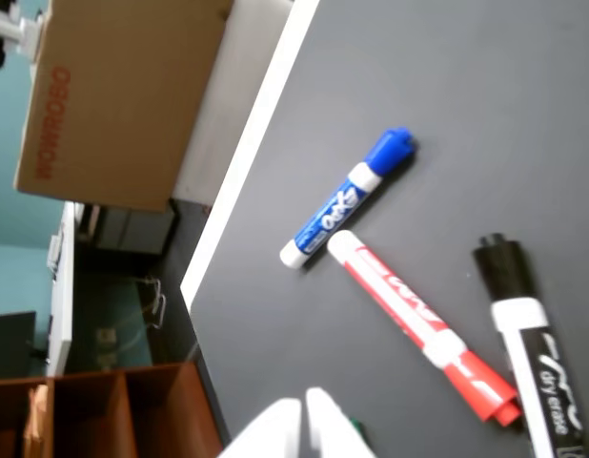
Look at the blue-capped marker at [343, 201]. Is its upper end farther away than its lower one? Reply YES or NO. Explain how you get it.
Ends: upper [408, 130]; lower [285, 264]
Axis, lower to upper (right, down, forward): (0.54, -0.64, -0.54)
Result: NO
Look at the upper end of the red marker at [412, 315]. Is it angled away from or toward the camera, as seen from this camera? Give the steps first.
Ends: upper [334, 235]; lower [512, 420]
Axis, lower to upper (right, down, forward): (-0.44, -0.53, 0.72)
Result: away
